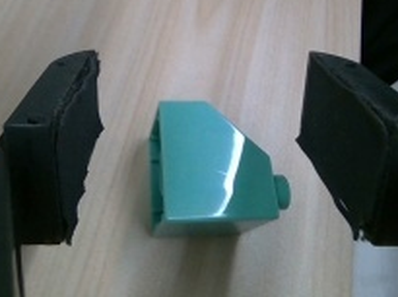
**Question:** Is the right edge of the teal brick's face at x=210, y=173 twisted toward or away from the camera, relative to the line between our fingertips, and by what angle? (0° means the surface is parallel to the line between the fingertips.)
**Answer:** 8 degrees away

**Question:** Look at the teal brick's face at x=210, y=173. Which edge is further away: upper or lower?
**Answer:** Upper

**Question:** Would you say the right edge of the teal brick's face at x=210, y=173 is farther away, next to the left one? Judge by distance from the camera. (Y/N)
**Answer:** Y

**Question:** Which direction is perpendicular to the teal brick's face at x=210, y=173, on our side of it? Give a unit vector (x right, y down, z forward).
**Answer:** x=0.20, y=-0.30, z=-0.93

